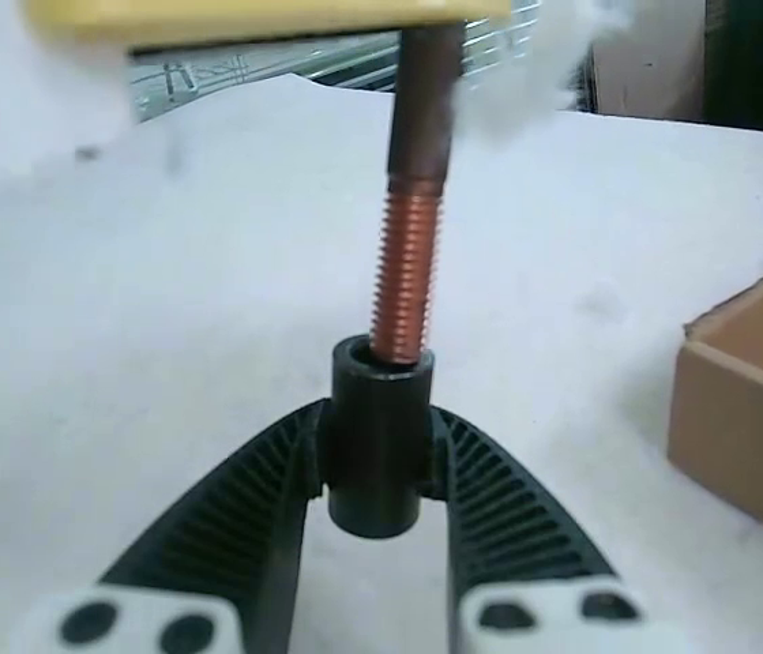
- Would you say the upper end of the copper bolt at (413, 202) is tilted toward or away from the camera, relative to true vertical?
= away
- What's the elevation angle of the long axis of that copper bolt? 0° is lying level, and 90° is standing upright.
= 74°
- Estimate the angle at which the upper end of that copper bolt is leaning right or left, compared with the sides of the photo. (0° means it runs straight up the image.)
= 7° right
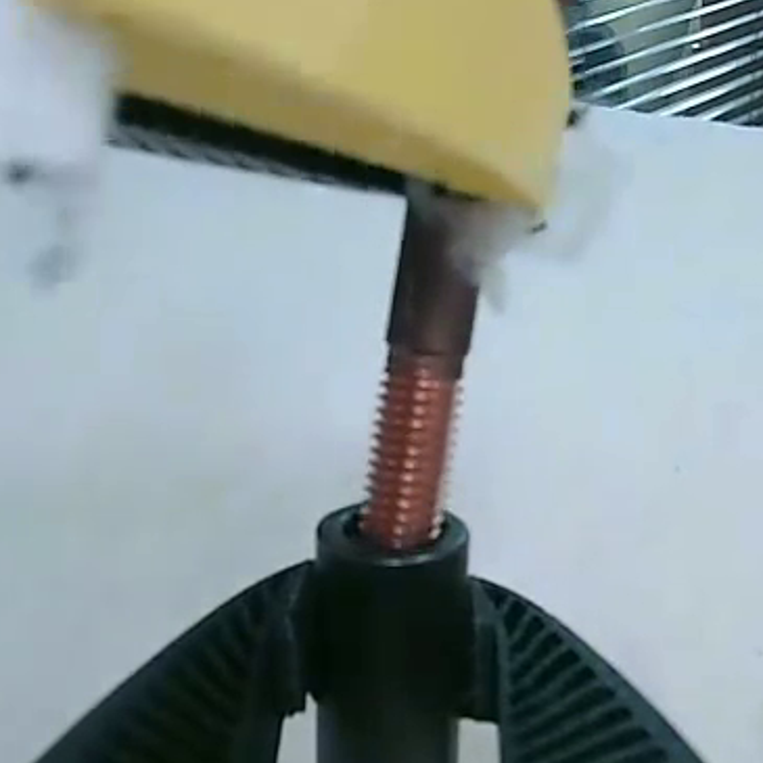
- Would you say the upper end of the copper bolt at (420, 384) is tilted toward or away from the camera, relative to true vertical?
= away
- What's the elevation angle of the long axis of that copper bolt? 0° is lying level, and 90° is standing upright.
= 63°
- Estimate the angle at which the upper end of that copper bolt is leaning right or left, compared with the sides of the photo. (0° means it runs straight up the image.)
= 7° right
